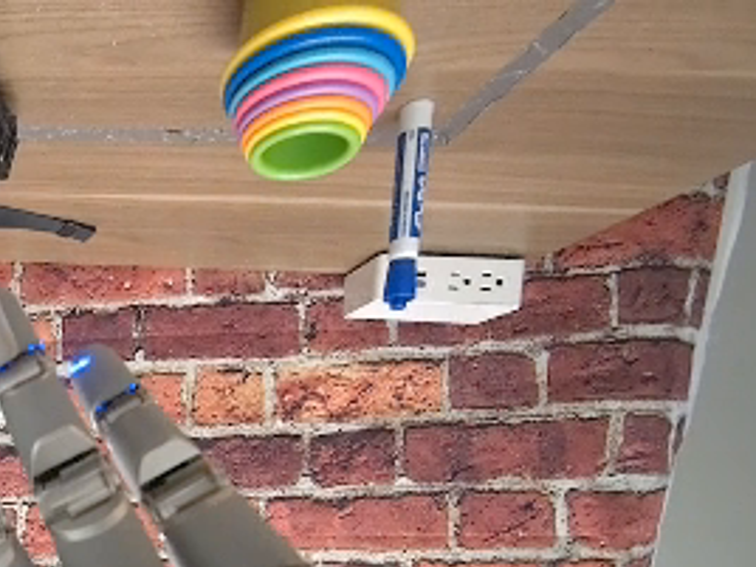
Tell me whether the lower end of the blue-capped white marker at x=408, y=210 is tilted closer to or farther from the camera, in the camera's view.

closer

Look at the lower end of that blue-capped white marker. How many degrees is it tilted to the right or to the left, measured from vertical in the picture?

6° left

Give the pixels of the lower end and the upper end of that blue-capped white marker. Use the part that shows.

x=398, y=308 and x=418, y=102

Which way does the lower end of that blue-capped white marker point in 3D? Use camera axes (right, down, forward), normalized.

(-0.01, 0.96, -0.27)

